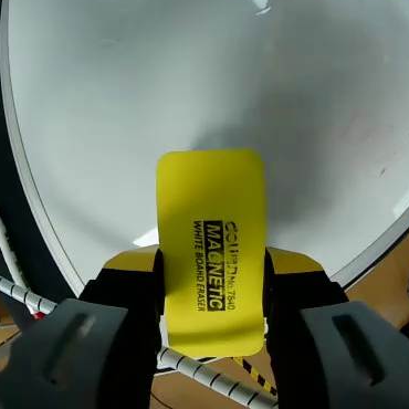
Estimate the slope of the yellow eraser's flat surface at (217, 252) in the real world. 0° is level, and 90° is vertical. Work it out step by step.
Normal (right, down, forward): (-0.04, 0.02, -1.00)
Up: (-0.06, 0.13, -0.99)
Result: 6 deg
